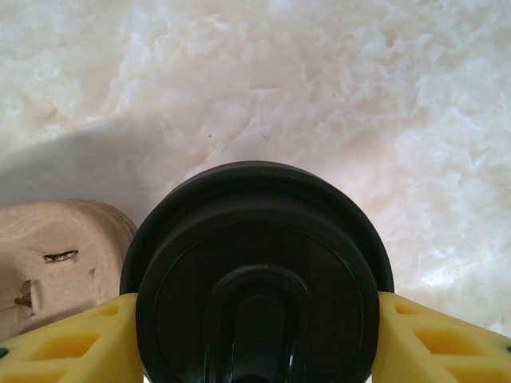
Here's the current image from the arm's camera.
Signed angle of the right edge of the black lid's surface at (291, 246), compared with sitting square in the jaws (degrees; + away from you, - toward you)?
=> 1
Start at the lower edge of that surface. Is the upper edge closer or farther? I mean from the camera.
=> closer
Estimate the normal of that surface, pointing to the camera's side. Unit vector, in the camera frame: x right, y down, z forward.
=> x=0.02, y=0.11, z=-0.99
